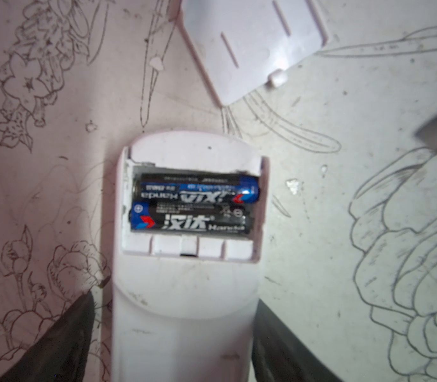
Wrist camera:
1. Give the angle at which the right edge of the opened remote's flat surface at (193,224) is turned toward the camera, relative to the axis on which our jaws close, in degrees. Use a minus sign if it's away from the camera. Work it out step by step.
Normal (right, down, forward): [0.23, -0.02, -0.97]
Line between the fingertips: [0.97, -0.01, 0.24]
Result: 0
